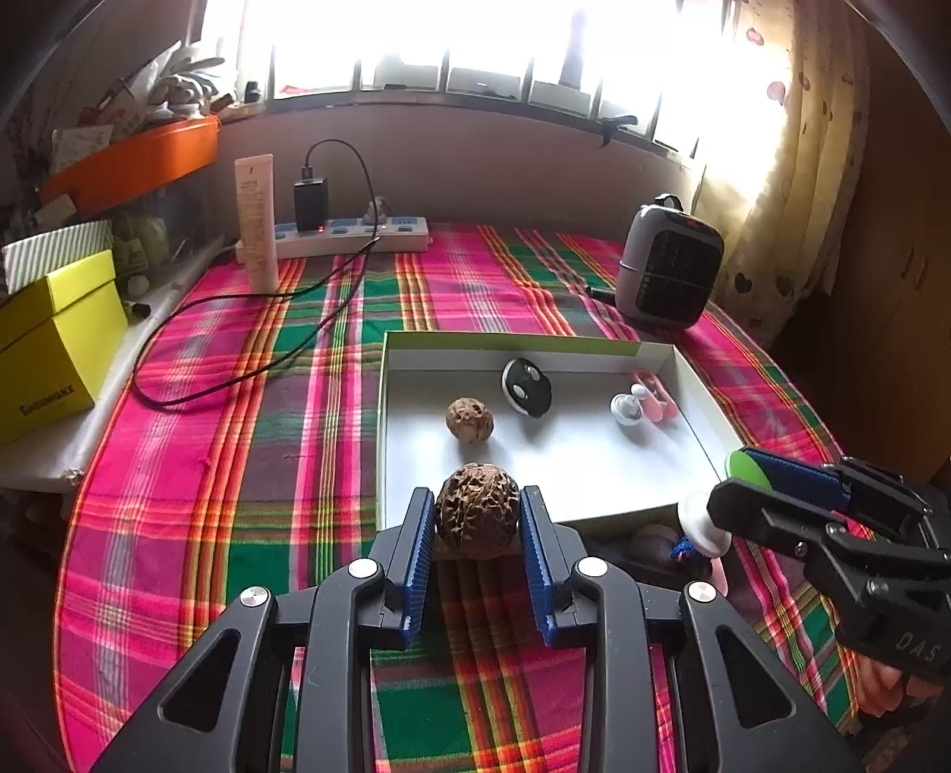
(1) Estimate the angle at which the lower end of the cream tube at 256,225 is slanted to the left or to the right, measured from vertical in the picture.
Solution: 4° right
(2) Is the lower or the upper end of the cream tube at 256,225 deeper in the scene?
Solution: lower
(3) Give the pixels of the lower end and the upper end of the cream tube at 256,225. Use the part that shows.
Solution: 264,294 and 254,155
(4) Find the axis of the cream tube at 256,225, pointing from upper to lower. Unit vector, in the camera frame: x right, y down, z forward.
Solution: [-0.11, 0.80, 0.58]
